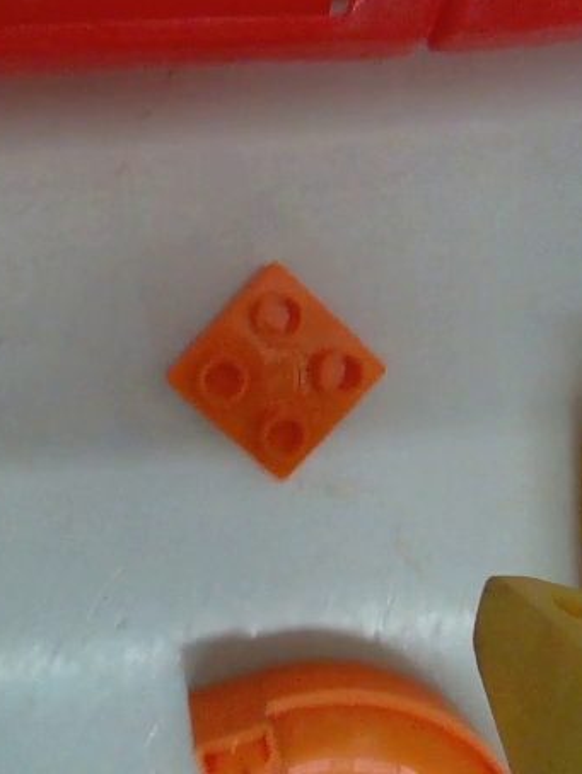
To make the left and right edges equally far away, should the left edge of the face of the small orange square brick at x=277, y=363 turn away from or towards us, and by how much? turn it 9 degrees away from us
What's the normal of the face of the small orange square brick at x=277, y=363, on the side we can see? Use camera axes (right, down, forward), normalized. x=0.18, y=0.11, z=-0.98
